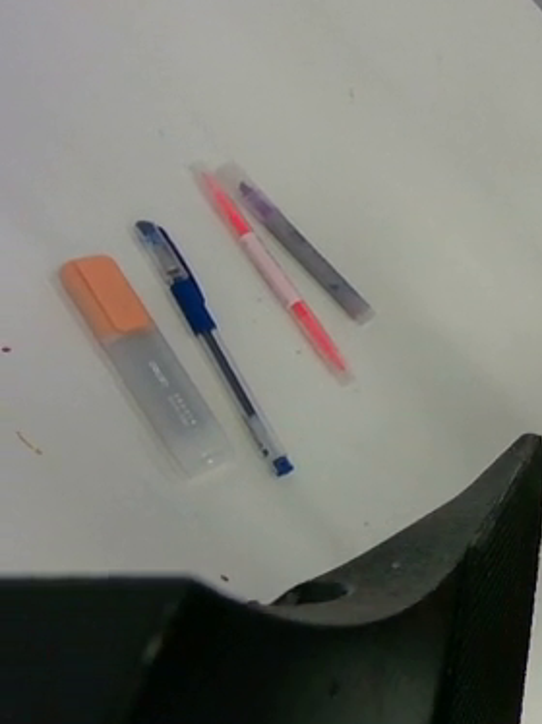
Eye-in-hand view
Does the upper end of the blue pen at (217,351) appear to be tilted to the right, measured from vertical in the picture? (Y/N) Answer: N
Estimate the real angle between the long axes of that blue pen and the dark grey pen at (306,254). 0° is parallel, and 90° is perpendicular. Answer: 15 deg
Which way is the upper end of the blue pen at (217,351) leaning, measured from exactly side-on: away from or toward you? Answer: Away
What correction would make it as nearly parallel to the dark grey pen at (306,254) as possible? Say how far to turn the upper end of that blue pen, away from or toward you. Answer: Turn it toward me by 4 deg
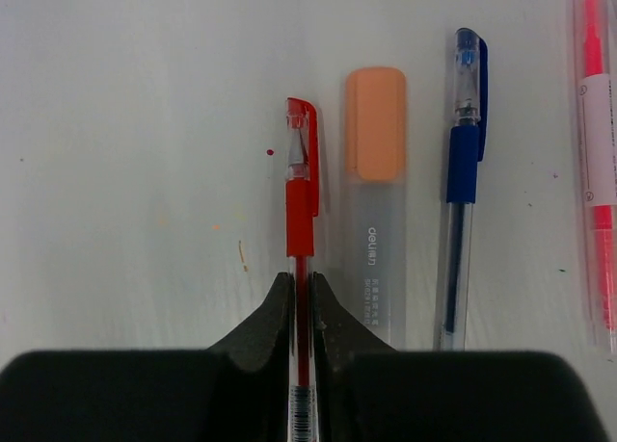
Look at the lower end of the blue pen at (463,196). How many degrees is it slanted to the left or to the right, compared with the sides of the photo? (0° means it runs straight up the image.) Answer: Left by 5 deg
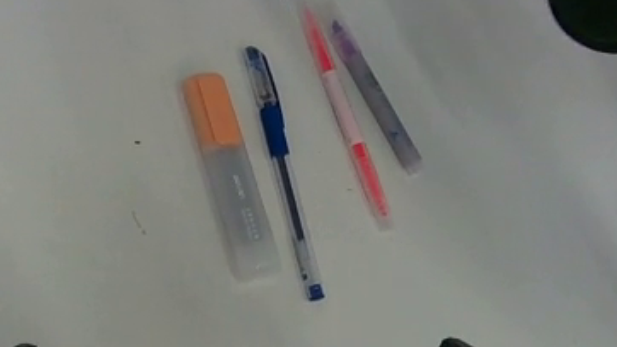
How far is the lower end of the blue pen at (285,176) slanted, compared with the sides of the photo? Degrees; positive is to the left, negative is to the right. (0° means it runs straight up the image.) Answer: -14
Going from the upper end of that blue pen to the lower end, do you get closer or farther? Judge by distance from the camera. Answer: Closer
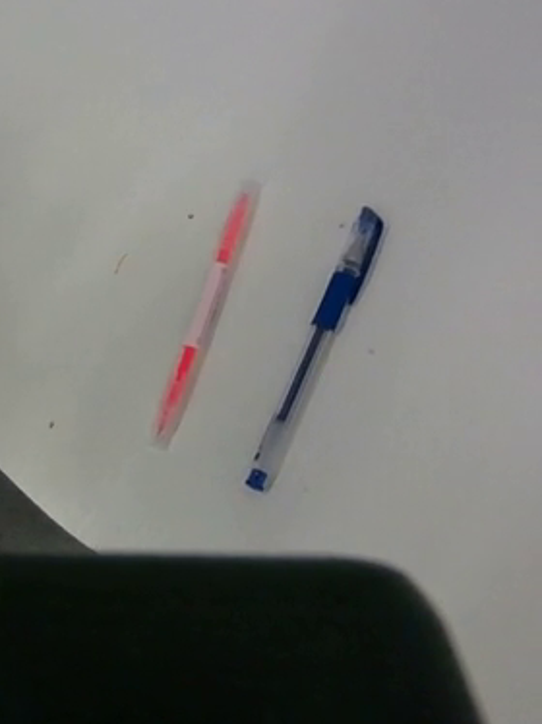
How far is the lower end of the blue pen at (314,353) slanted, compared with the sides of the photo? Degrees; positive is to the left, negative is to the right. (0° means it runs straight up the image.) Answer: 24
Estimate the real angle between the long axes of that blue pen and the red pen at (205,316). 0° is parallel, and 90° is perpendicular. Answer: 6 deg
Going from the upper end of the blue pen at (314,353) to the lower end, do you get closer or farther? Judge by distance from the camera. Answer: Closer
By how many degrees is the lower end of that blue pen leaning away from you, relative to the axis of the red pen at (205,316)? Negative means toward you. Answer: 2
